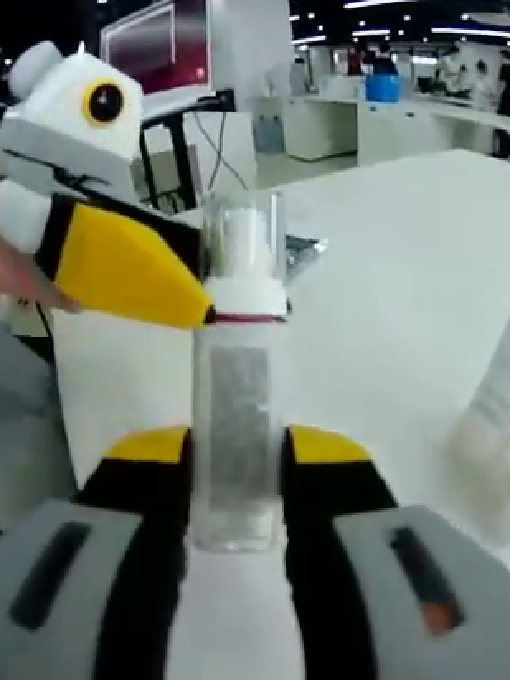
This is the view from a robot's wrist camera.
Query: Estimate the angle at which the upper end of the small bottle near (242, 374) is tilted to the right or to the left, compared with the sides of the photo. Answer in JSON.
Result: {"direction": "right", "degrees": 4}
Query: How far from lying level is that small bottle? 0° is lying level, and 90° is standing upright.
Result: 43 deg.
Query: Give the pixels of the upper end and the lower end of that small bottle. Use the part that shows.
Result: (252, 194) and (230, 551)
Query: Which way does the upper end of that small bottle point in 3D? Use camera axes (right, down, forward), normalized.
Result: [0.05, -1.00, 0.07]
